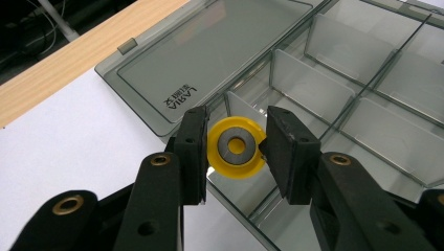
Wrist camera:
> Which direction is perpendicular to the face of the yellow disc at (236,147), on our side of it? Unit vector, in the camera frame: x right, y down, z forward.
(0.03, -0.28, -0.96)
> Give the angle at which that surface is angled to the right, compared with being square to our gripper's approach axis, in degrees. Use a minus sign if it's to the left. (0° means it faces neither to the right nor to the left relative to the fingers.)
2
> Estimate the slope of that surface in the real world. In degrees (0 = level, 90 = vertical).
16°
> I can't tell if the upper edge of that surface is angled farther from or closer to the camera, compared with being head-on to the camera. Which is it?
farther
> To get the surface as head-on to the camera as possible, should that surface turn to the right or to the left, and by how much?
turn it left by 5°
